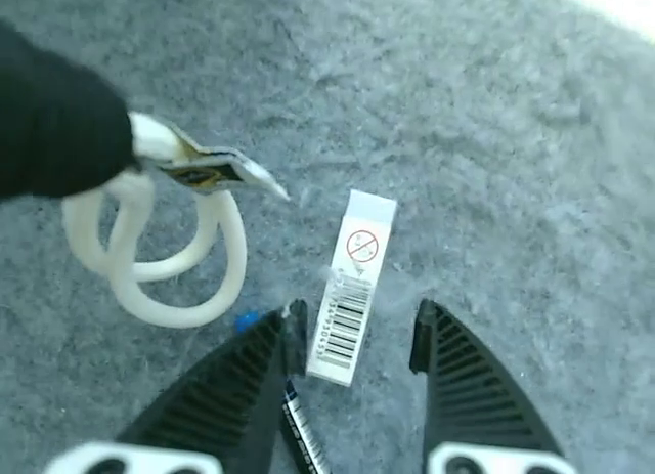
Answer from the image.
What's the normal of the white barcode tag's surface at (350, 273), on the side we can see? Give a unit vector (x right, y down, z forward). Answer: x=-0.08, y=0.03, z=-1.00
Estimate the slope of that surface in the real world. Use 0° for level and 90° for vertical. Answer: 2 degrees
